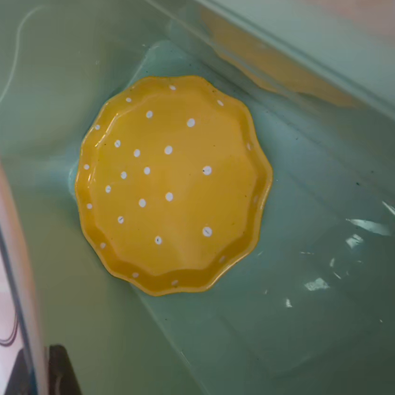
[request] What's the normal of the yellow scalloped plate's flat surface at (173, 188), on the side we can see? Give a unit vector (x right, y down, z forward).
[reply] (-0.36, 0.01, -0.93)
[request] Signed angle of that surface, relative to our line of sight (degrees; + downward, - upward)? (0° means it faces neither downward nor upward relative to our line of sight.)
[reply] 0
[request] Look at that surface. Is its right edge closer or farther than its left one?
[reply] closer
